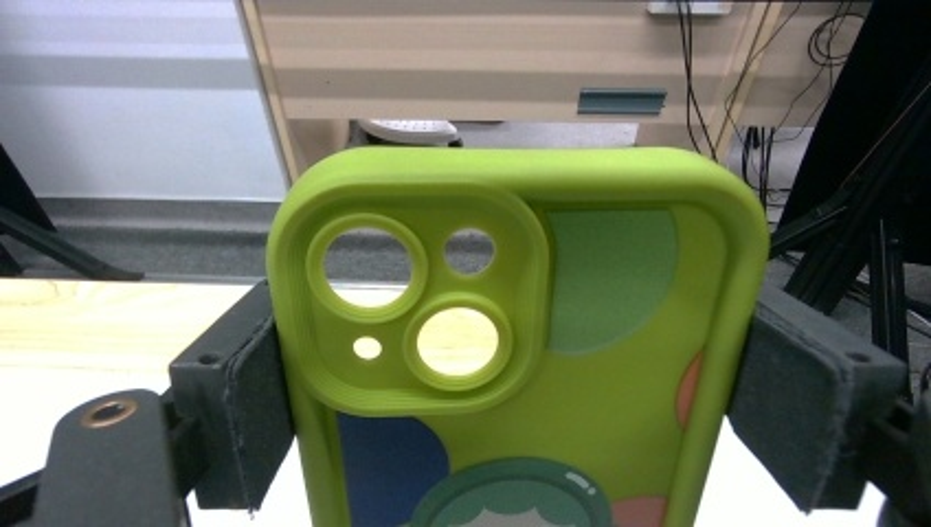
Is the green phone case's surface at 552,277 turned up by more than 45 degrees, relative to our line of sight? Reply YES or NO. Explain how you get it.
Normal (right, down, forward): [0.05, 0.36, -0.93]
Result: NO
